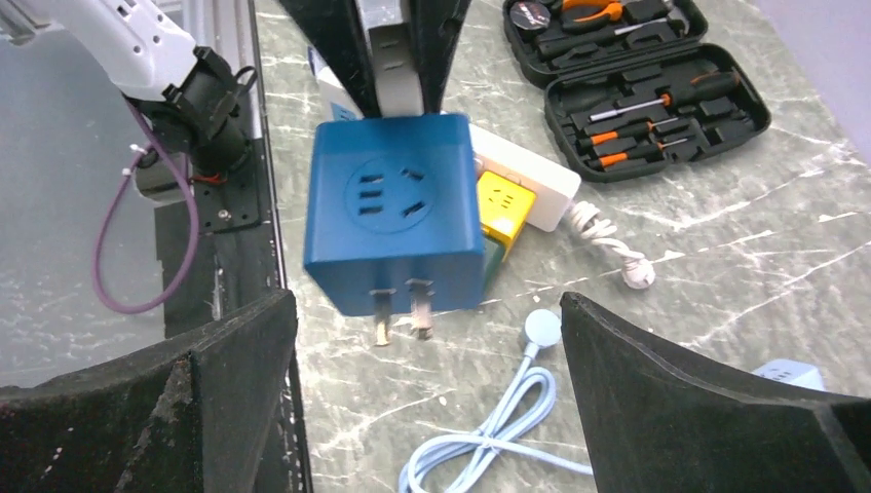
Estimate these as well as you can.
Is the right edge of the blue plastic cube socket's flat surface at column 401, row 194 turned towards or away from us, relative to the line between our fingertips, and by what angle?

towards by 3°

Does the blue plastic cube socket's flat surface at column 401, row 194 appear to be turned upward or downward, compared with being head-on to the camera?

up

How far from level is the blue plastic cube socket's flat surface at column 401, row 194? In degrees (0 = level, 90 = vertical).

6°

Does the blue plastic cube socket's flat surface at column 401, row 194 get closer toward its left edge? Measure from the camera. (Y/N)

N

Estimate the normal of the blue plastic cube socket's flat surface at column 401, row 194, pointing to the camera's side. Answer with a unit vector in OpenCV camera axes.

x=-0.08, y=-0.43, z=-0.90

